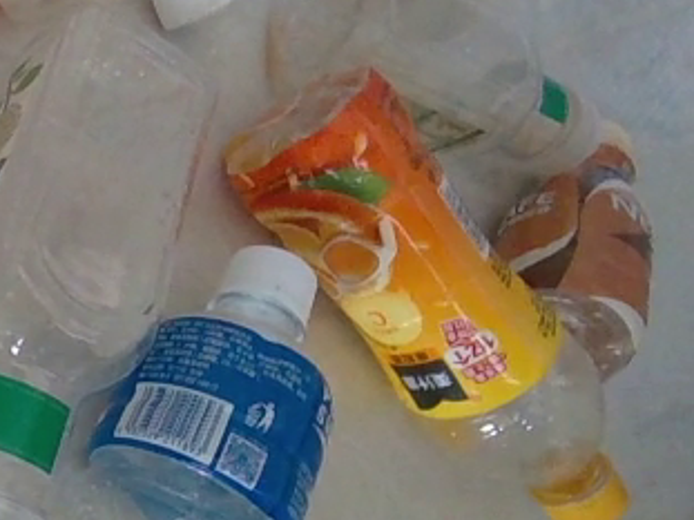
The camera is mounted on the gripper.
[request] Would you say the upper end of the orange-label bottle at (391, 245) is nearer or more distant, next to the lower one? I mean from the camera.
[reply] Nearer.
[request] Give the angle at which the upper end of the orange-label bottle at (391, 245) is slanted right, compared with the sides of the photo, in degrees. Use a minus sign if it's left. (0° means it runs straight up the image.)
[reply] -38
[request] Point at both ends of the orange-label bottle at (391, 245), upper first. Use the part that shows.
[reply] (280, 105) and (512, 400)
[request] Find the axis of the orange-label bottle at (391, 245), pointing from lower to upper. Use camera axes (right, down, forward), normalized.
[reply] [-0.55, -0.74, -0.40]
